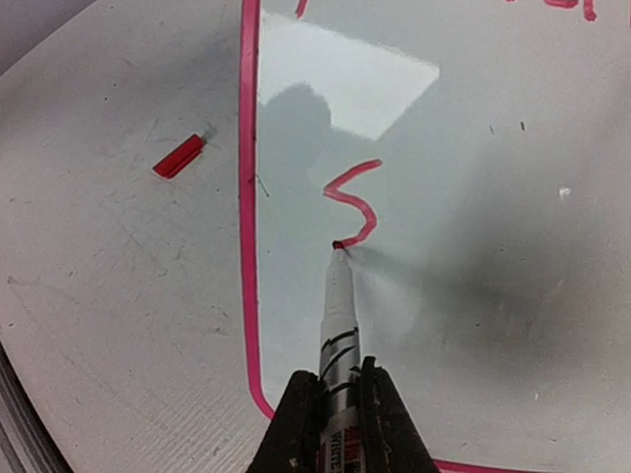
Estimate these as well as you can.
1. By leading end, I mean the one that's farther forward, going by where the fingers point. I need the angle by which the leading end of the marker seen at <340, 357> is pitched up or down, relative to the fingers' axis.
Down by 7°
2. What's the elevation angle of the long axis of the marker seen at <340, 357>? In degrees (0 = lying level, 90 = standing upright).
33°
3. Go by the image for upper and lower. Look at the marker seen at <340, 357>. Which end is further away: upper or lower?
The upper end
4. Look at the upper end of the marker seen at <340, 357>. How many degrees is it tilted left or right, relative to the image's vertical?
0°
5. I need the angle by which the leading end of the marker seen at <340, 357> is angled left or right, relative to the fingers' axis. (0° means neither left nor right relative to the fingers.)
0°
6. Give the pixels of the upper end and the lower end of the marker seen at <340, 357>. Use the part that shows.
<339, 241> and <340, 472>
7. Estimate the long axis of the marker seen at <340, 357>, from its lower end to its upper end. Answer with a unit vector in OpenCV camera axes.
x=0.05, y=-0.48, z=0.87
